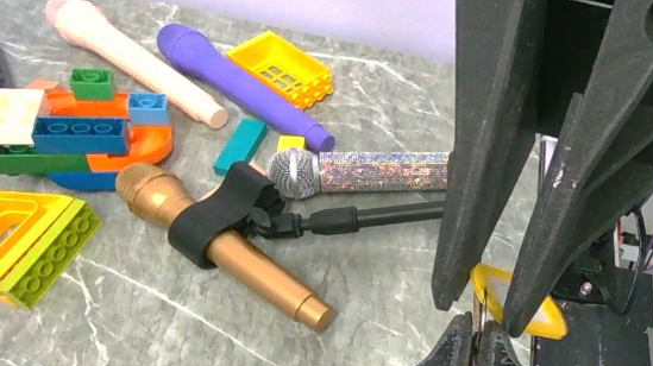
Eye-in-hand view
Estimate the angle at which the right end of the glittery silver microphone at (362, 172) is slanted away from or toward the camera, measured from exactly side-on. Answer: away by 6 degrees
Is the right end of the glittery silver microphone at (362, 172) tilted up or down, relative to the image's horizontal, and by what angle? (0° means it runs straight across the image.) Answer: up by 1 degree
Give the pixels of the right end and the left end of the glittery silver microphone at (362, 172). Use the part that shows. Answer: (449, 171) and (267, 174)
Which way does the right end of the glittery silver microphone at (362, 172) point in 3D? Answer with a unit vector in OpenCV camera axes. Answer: x=1.00, y=-0.05, z=0.03
